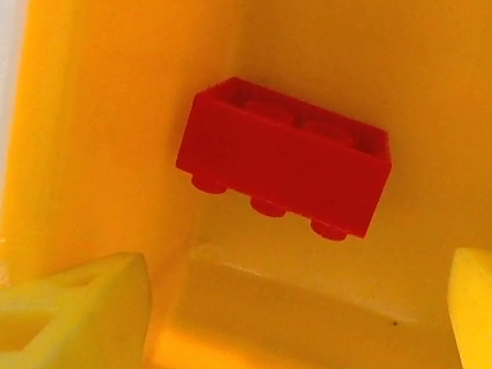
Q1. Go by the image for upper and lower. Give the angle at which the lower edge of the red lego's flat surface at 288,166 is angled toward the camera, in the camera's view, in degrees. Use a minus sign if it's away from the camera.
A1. -17

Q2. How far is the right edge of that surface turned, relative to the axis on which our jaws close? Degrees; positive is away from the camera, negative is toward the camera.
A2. -3

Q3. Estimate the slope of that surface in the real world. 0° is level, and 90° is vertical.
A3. 7°.

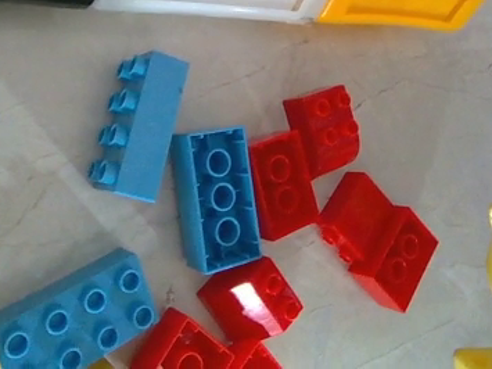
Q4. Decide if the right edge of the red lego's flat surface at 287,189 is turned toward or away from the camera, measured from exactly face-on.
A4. Away.

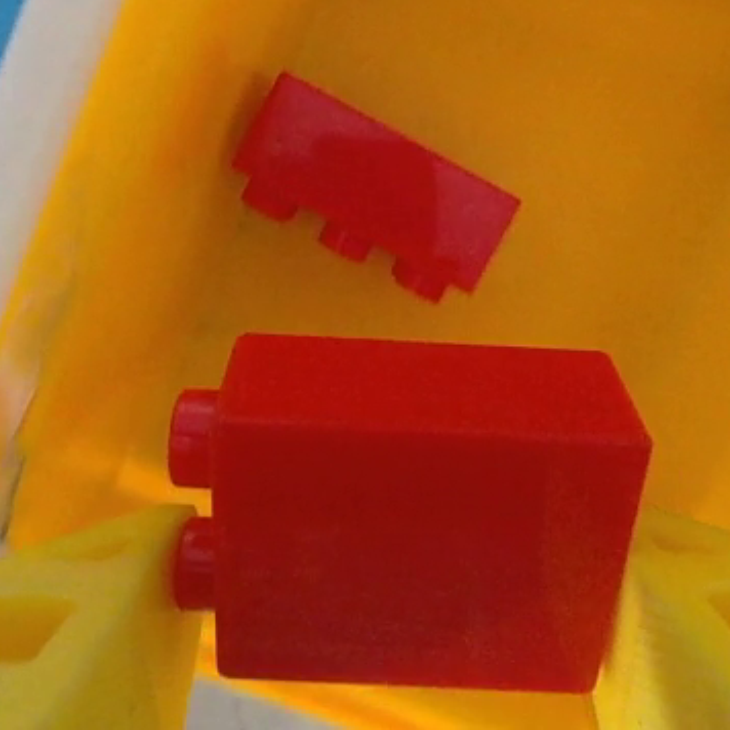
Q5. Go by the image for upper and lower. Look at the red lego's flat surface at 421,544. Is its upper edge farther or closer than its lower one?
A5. Closer.

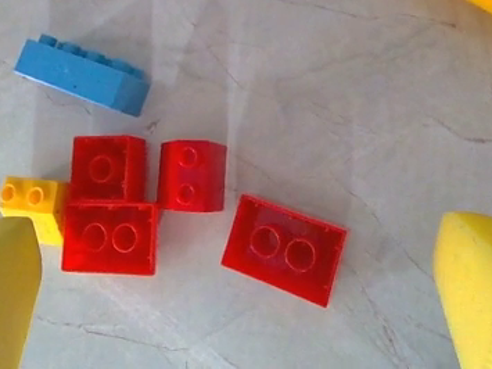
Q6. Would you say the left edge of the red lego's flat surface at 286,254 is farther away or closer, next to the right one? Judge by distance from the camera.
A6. Farther away.

